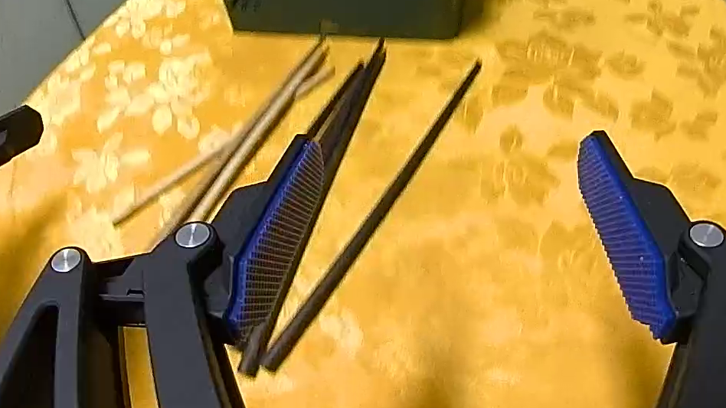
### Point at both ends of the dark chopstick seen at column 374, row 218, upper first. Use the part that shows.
column 480, row 62 and column 266, row 368

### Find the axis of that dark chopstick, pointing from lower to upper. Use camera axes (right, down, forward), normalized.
x=0.53, y=-0.73, z=0.42

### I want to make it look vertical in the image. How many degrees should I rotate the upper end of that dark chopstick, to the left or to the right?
Turn it 35° left

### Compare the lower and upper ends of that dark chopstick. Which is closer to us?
Lower

